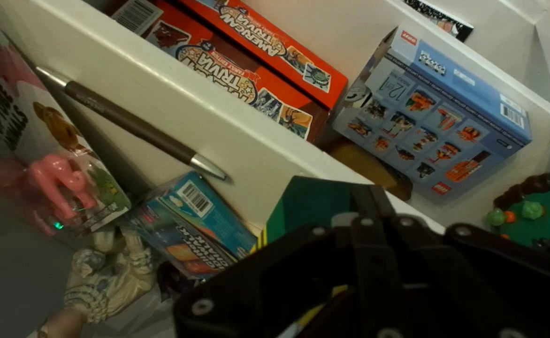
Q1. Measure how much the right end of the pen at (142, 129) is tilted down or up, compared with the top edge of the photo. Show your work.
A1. Ends: right (226, 178); left (36, 67)
Result: down by 30°

